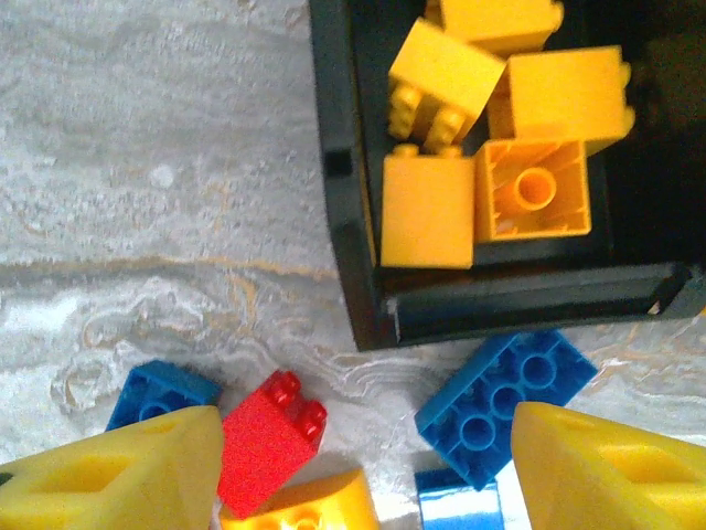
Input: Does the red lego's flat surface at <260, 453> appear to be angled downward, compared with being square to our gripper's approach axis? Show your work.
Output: Normal (right, down, forward): [-0.05, -0.01, -1.00]
Fingers: [0.02, -0.43, 0.90]
Result: no
